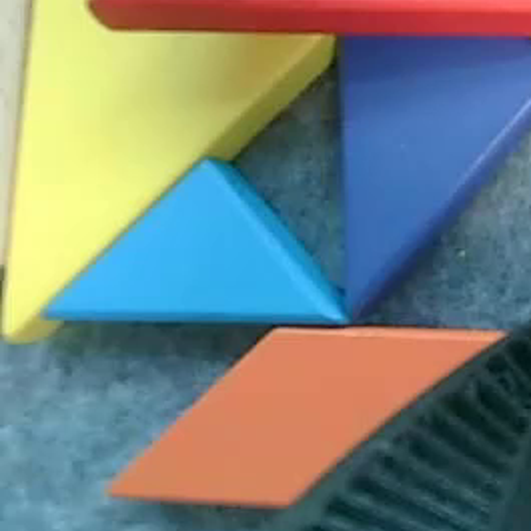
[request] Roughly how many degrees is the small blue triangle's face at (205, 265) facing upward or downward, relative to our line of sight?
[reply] 5 degrees upward
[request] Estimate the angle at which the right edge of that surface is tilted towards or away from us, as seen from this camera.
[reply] 31 degrees towards us
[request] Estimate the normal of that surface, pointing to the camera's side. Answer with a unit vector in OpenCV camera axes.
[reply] (-0.46, -0.07, -0.88)
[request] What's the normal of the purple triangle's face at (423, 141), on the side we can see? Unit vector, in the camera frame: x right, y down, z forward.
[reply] (-0.43, -0.03, -0.90)
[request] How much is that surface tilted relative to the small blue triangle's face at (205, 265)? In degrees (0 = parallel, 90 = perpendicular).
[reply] 3 degrees
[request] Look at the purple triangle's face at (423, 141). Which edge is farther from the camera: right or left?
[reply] the left edge
